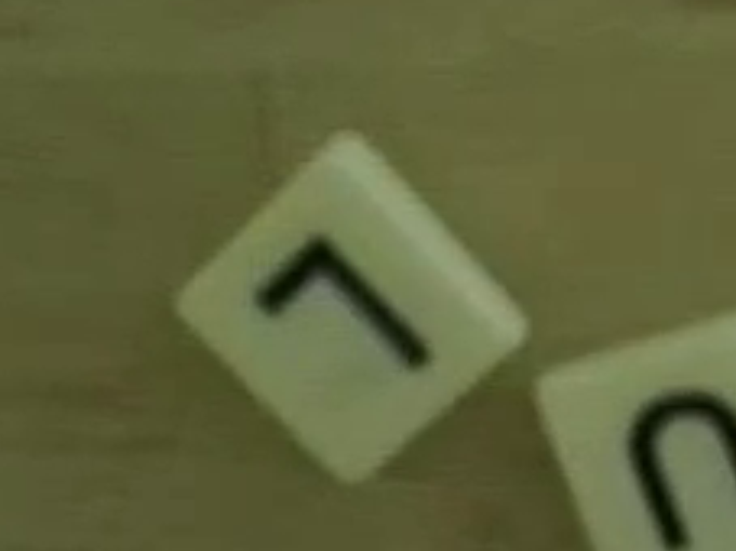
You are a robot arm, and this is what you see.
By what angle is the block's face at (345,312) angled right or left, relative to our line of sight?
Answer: 17° left.
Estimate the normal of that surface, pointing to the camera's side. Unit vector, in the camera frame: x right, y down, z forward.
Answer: (-0.28, 0.28, -0.92)
